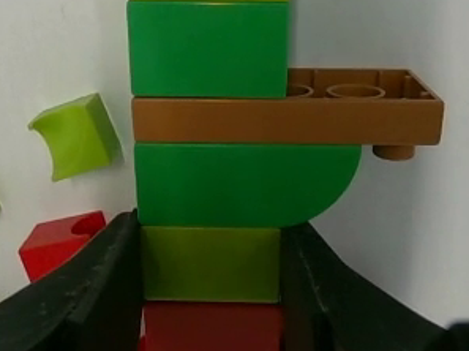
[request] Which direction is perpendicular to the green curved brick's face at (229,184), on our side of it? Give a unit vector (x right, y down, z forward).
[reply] x=-0.05, y=0.43, z=-0.90
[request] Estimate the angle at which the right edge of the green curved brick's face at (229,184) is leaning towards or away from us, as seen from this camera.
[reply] Towards by 4 degrees
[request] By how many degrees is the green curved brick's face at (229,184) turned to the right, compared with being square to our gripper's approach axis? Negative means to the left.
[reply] -3
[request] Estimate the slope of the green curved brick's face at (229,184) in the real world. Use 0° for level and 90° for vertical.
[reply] 4 degrees
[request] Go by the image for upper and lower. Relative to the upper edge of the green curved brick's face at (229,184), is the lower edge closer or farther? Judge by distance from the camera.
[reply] Farther
